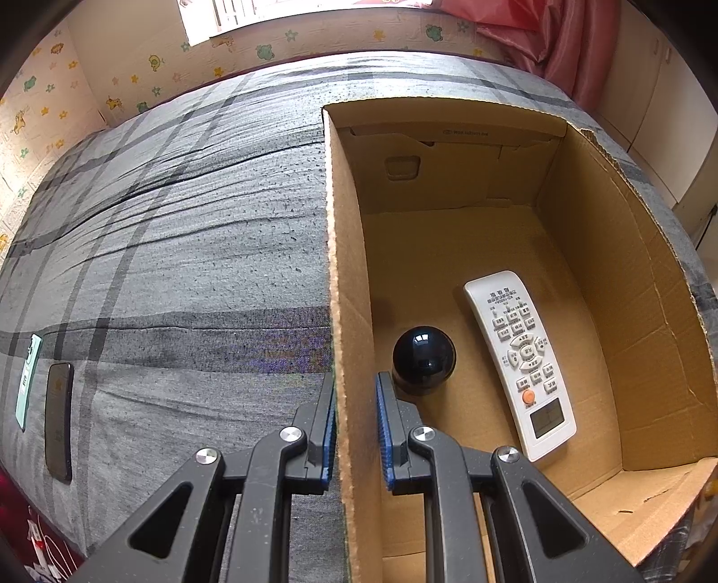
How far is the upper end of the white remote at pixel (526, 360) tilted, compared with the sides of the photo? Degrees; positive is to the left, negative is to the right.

21

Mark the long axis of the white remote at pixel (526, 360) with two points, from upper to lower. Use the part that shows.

(487, 272) and (554, 452)

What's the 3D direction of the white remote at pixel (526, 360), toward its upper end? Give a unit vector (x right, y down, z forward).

x=-0.30, y=-0.86, z=0.41

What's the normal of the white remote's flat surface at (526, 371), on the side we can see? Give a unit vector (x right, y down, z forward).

x=-0.05, y=-0.41, z=-0.91

